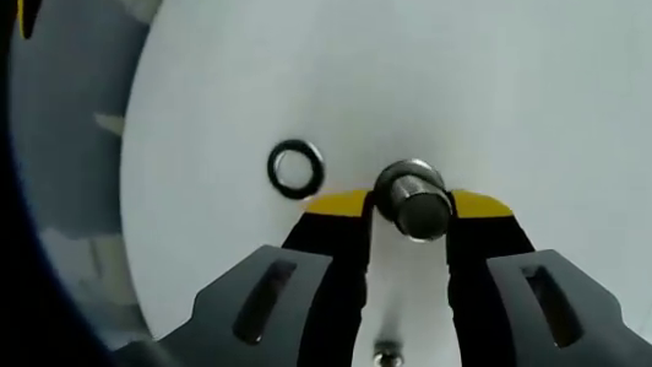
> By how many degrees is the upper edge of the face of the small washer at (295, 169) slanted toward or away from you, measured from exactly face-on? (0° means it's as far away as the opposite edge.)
Toward me by 3°
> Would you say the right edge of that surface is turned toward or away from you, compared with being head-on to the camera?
Toward me
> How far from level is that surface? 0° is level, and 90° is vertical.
0°
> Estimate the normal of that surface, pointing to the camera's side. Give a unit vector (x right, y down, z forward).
[-0.21, 0.10, -0.97]
